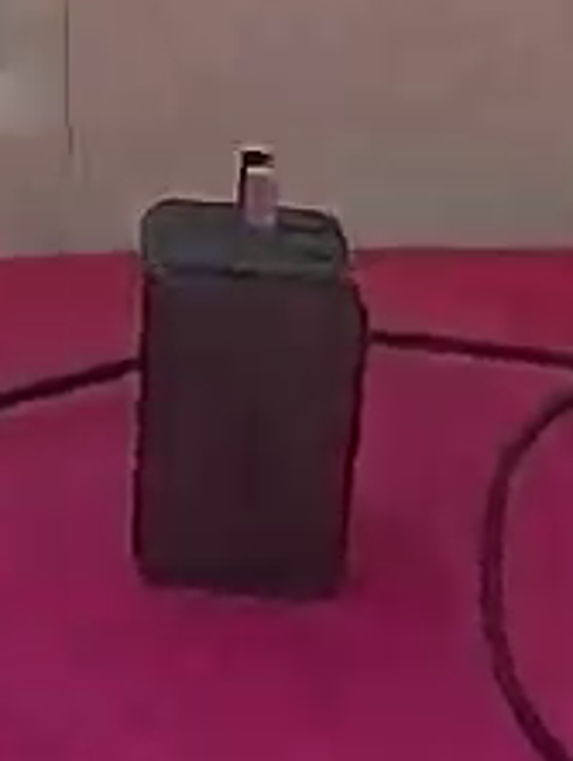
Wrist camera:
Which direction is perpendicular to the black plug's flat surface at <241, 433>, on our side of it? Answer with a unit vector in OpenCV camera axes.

[0.06, 0.39, -0.92]

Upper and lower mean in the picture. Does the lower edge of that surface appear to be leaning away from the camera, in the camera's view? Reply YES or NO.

YES

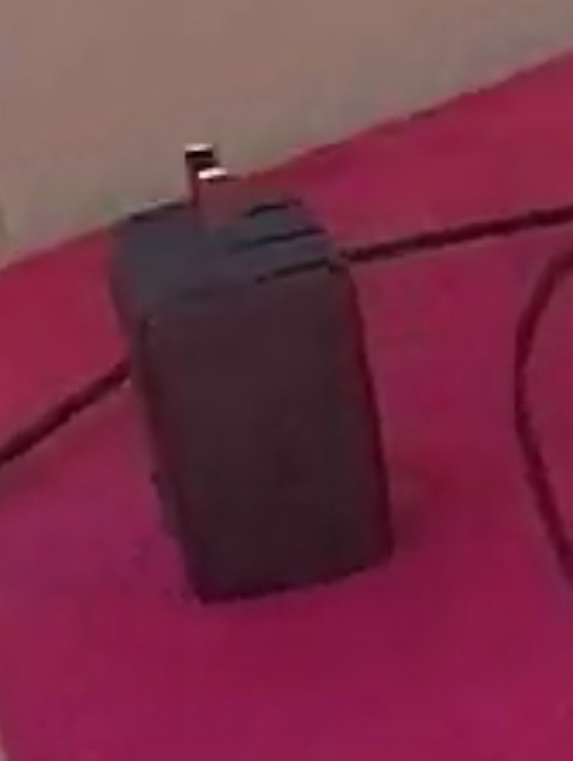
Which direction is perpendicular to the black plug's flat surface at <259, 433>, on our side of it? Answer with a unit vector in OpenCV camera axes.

[0.20, 0.43, -0.88]

